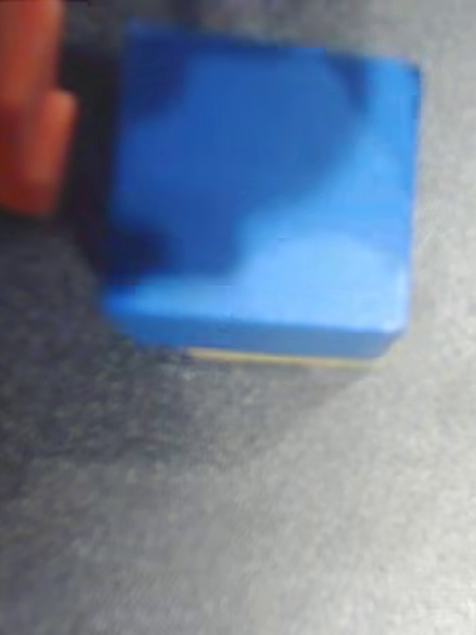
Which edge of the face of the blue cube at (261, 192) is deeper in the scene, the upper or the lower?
Upper
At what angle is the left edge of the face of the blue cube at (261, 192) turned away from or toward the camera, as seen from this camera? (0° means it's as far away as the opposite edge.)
Away by 2°
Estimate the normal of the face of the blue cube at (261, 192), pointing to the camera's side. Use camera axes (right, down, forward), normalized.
x=-0.06, y=-0.09, z=-0.99
